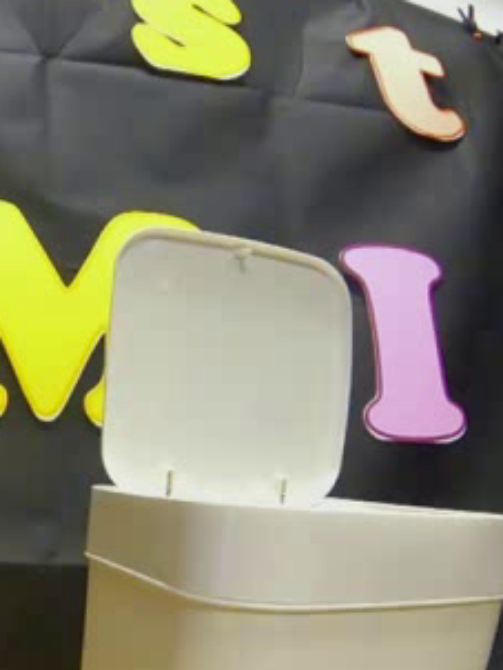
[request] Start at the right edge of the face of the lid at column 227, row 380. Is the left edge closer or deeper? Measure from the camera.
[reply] Closer.
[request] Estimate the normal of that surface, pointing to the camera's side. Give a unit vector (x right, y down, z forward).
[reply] x=0.50, y=-0.15, z=-0.85
